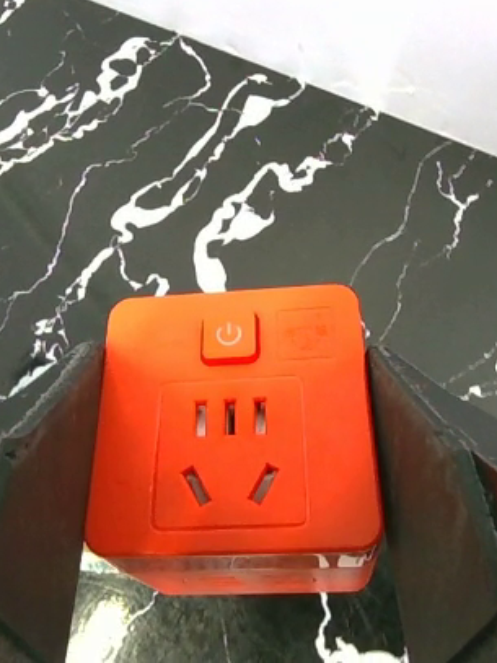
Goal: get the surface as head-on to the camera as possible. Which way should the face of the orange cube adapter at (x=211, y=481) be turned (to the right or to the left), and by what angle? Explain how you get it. Normal (right, down, forward): x=-0.09, y=-0.45, z=-0.89
Result: Turn it right by 8°.
